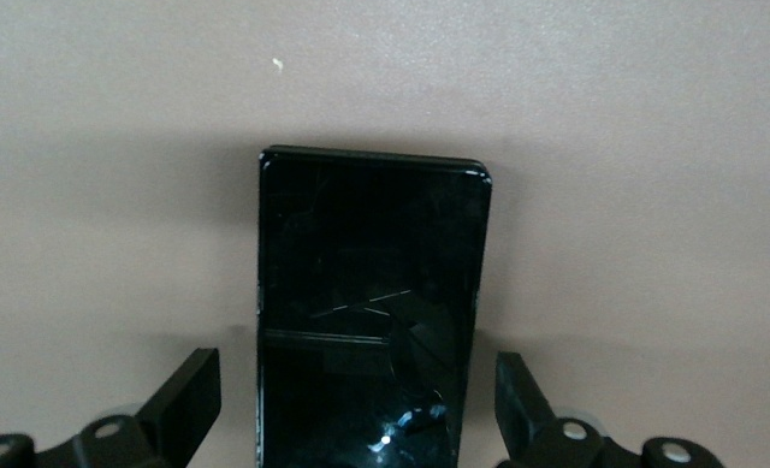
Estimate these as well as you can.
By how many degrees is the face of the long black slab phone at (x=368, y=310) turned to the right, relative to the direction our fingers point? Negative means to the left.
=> -1
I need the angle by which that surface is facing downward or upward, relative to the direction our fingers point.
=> 6 degrees down
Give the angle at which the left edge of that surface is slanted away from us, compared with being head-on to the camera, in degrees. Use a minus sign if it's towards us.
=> 4
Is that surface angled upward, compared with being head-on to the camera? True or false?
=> false
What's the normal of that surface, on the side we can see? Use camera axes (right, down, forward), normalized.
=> (-0.03, 0.29, -0.96)
